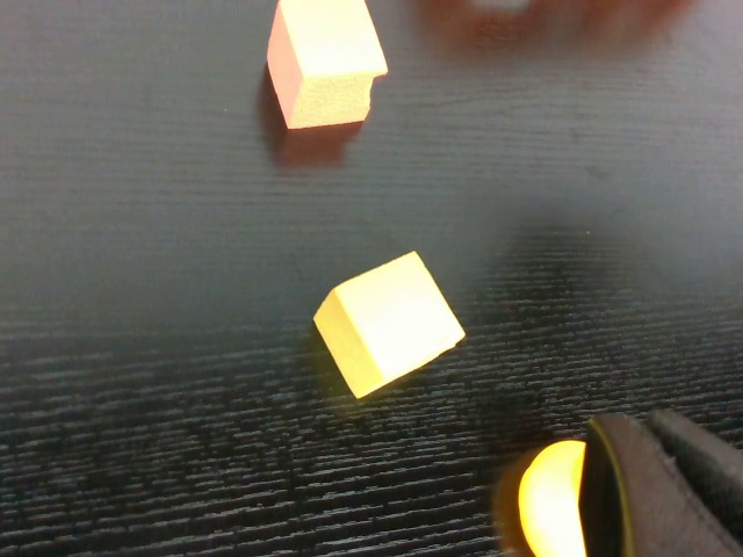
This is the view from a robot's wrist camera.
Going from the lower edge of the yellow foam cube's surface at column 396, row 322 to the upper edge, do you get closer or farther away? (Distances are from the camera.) farther away
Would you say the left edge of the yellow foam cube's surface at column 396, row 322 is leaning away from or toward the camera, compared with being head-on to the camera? toward
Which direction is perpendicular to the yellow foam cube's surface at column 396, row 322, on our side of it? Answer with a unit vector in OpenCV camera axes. x=0.27, y=-0.39, z=-0.88
